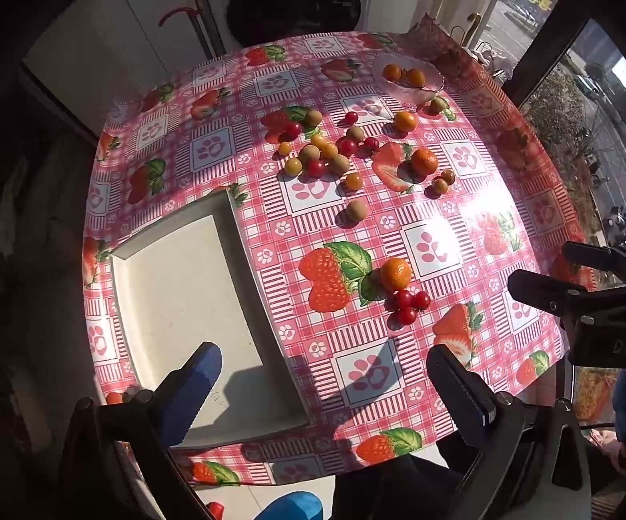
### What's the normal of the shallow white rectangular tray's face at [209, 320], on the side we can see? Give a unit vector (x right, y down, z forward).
(-0.04, -0.21, -0.98)

